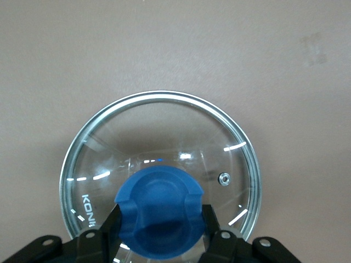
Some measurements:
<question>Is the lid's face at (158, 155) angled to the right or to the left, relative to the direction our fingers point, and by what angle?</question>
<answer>Right by 4°.</answer>
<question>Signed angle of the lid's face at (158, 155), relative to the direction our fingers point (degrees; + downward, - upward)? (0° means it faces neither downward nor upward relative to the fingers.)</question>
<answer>-3</answer>
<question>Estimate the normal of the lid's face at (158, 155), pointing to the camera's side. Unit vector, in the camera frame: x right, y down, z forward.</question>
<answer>[0.06, 0.03, -1.00]</answer>
